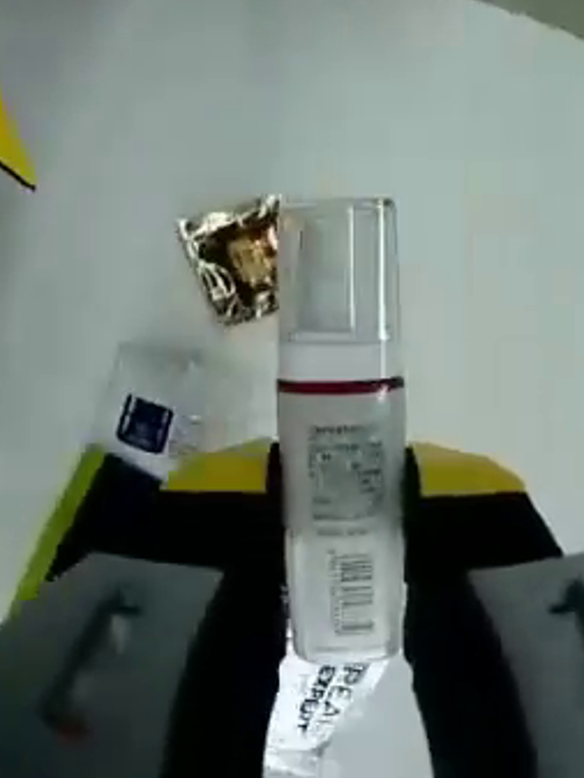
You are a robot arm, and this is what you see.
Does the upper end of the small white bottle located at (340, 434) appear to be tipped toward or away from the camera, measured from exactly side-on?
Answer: toward
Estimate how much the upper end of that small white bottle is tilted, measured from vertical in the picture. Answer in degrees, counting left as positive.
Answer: 3
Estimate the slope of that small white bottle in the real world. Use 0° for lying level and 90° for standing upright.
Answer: 22°
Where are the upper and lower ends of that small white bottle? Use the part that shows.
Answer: (330, 201) and (353, 662)
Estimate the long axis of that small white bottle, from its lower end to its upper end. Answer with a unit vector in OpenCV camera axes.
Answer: (-0.05, -0.98, -0.18)
